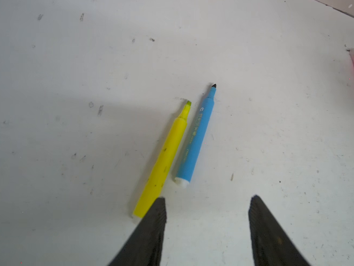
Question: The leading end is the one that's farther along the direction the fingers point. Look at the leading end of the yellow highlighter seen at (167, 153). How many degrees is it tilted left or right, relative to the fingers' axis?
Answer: right by 21°

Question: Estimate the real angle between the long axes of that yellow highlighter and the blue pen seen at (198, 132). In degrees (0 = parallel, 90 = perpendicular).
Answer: 2°

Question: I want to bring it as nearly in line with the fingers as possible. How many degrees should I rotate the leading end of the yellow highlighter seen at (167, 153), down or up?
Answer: turn it down by 30°

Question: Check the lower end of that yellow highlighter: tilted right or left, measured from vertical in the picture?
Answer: left

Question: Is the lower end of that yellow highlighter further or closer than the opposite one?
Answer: closer

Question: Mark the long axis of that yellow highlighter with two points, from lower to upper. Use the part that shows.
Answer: (140, 218) and (189, 100)

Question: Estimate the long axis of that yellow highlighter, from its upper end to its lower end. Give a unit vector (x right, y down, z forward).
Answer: [-0.37, 0.86, -0.34]

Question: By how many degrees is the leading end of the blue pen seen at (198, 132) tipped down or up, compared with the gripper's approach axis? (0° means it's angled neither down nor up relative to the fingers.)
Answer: up by 31°

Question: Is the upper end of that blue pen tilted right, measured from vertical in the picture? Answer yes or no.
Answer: yes

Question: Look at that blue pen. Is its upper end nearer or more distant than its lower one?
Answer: more distant

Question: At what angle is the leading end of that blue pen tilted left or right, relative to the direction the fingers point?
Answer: right by 20°

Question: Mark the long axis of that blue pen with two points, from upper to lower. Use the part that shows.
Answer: (214, 83) and (180, 186)

